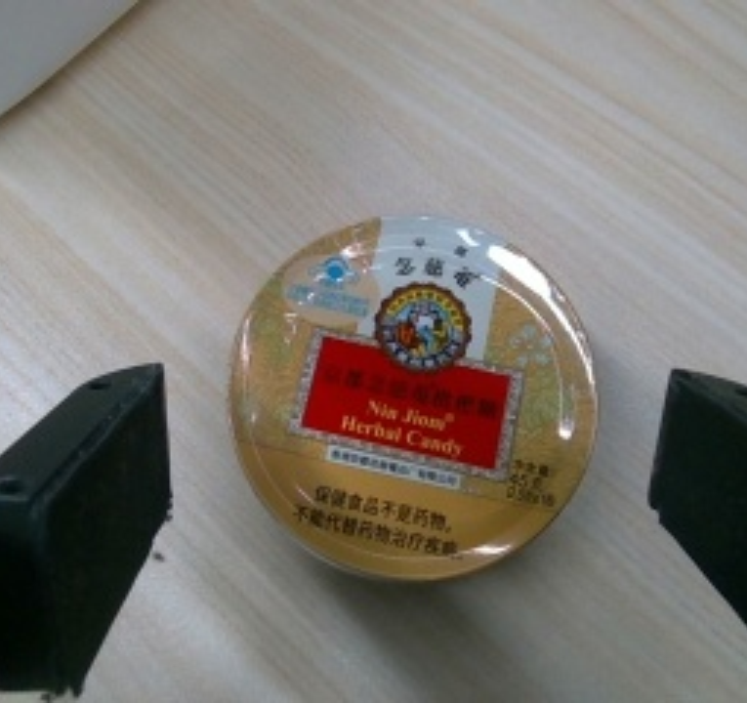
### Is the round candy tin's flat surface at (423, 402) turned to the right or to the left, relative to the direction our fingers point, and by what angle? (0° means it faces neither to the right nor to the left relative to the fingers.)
Left by 1°

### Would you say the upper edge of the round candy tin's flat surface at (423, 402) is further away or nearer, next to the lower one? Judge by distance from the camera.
Further away

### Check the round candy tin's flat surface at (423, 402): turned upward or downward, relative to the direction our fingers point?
Up

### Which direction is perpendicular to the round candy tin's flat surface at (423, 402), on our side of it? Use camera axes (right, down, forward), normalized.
[0.04, -0.25, -0.97]

